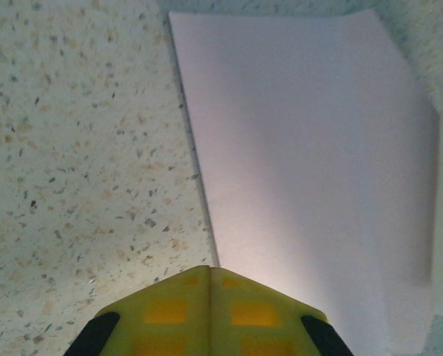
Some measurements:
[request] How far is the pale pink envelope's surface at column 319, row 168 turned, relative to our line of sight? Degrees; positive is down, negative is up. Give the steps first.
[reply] Normal (right, down, forward): x=0.47, y=0.00, z=-0.88
Result: -2
